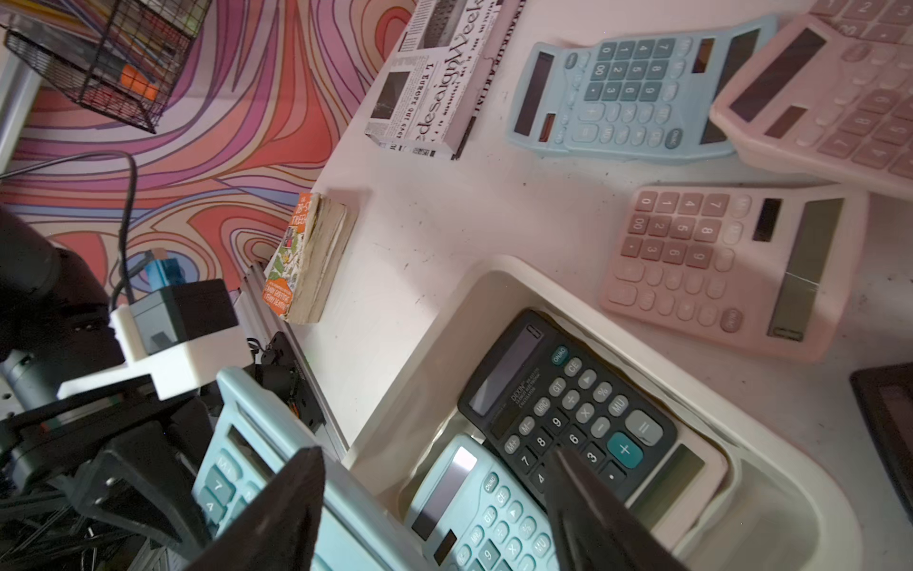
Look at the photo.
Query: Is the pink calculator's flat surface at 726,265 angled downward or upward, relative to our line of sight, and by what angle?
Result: upward by 18°
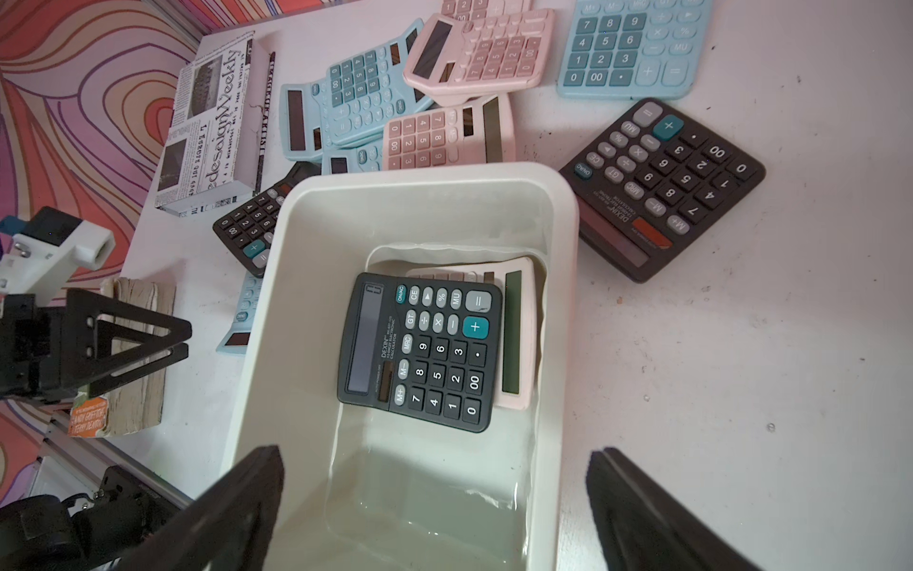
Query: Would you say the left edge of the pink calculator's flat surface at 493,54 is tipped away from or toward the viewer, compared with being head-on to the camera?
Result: away from the viewer
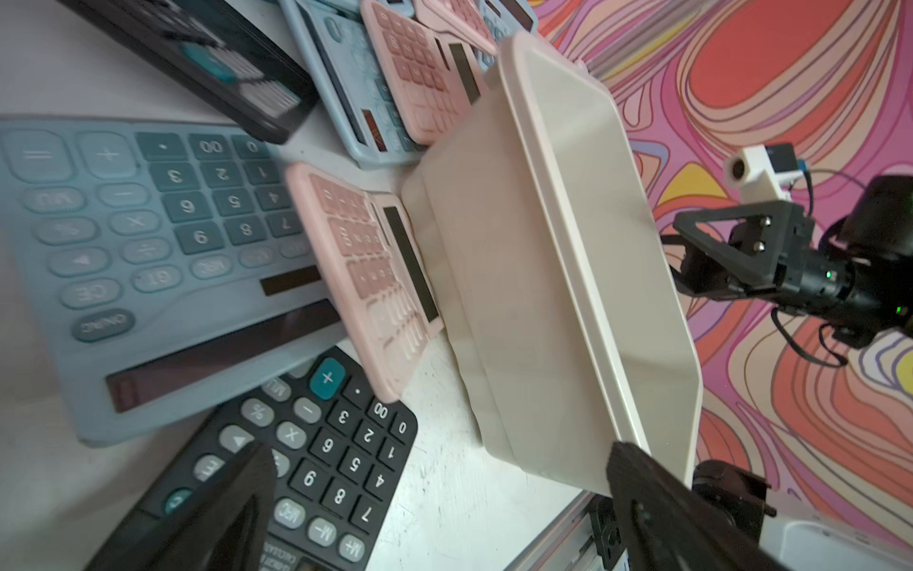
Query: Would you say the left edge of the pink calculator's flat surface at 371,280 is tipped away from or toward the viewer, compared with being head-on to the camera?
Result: toward the viewer
